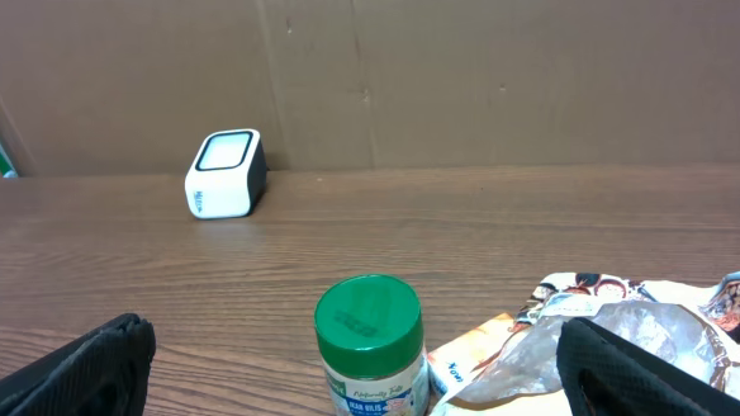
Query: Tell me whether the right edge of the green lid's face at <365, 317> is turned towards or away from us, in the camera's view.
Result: Towards
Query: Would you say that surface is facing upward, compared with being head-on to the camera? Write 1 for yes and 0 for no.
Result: 1
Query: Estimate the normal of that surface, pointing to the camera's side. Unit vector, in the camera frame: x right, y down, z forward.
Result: (-0.16, -0.85, -0.50)
